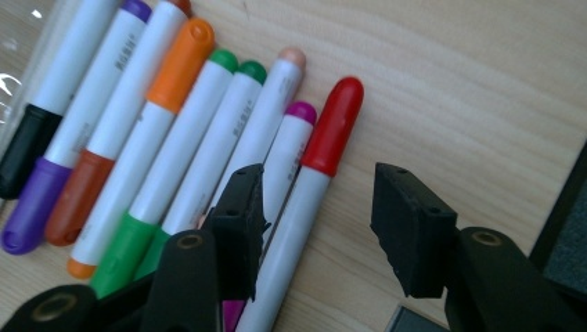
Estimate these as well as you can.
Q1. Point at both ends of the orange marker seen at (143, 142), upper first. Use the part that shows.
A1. (203, 20) and (77, 277)

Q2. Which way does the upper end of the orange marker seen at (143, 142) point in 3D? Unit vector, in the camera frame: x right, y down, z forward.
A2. x=0.41, y=-0.91, z=0.07

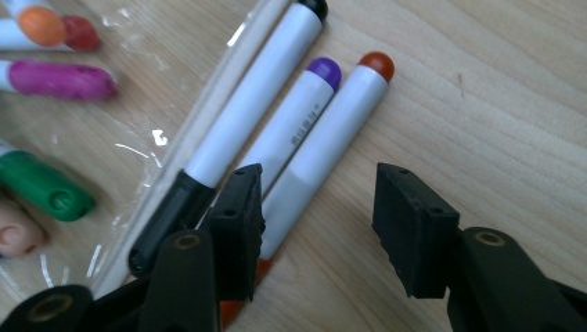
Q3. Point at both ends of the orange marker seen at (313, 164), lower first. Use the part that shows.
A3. (246, 272) and (382, 53)

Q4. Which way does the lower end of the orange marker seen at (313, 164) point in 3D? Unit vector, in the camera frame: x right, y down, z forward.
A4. x=-0.53, y=0.85, z=0.00

